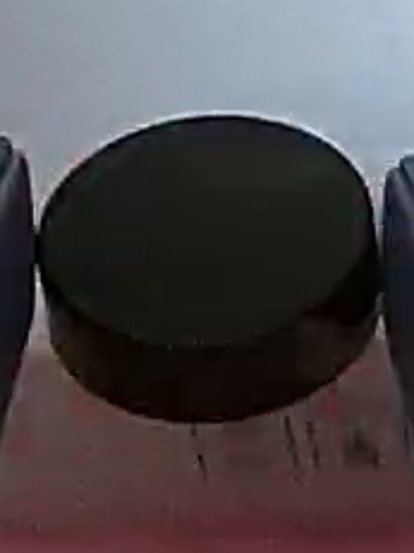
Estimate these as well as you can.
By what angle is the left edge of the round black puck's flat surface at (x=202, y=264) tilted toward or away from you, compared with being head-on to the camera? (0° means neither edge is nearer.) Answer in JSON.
{"direction": "away", "degrees": 7}
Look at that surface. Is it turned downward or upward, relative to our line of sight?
Up
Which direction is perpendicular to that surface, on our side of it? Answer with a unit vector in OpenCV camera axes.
[-0.08, -0.71, -0.70]
